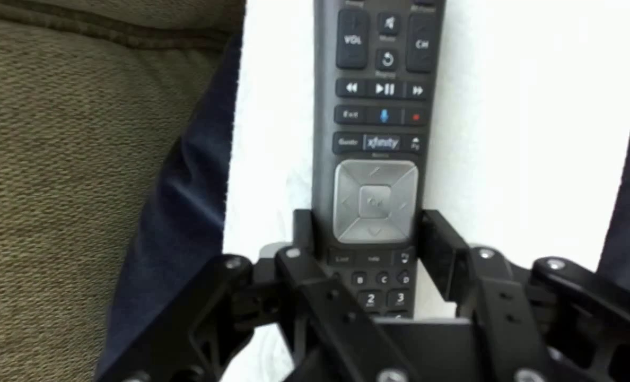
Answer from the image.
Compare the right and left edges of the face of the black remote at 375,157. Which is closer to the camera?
left
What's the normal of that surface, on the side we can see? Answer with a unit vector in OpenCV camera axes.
[0.18, 0.20, -0.96]
